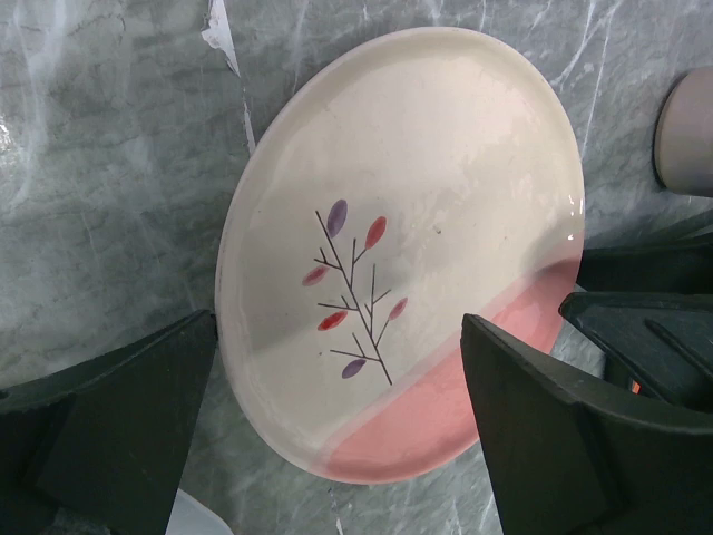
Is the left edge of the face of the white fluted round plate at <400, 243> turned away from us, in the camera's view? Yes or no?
No.
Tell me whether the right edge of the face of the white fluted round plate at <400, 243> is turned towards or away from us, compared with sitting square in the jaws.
Away.
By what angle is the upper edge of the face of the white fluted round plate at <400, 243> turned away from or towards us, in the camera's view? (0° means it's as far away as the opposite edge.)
Towards by 14°.
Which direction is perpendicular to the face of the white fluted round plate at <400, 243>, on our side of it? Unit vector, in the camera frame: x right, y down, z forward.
[0.52, 0.23, -0.82]
